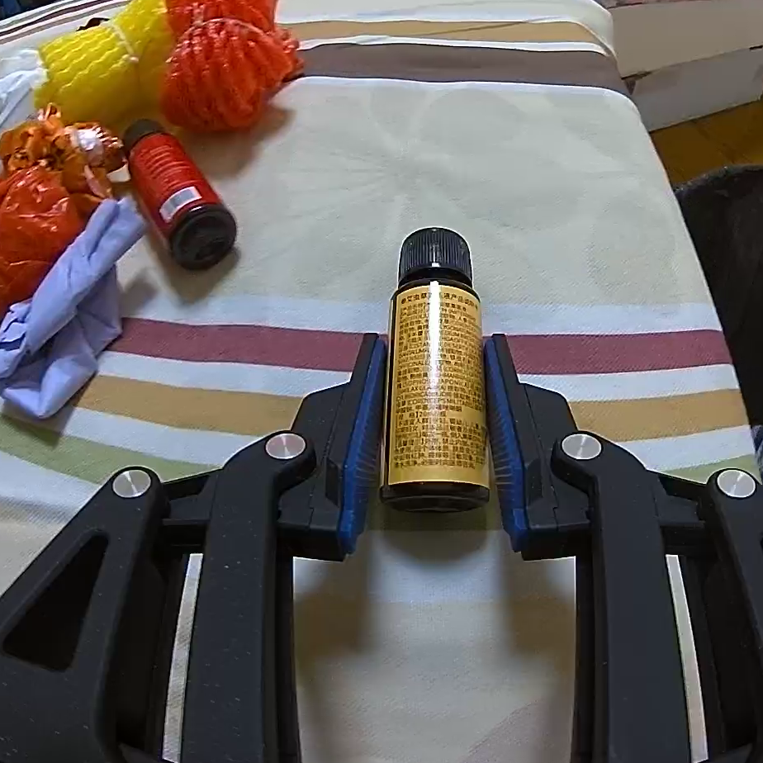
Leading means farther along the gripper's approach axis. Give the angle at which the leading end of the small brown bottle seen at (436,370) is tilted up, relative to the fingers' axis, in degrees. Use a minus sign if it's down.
32
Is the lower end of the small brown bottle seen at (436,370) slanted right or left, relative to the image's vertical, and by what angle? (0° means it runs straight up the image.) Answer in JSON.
{"direction": "none", "degrees": 0}
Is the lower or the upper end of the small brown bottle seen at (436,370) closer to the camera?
Lower
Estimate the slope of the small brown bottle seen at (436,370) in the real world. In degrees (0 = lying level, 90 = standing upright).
2°
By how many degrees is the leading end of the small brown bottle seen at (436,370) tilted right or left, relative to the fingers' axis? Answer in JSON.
{"direction": "none", "degrees": 0}
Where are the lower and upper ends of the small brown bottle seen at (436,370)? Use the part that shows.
(436,511) and (435,228)
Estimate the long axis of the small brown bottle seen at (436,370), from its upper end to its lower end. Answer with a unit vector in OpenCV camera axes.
x=-0.06, y=0.90, z=-0.42
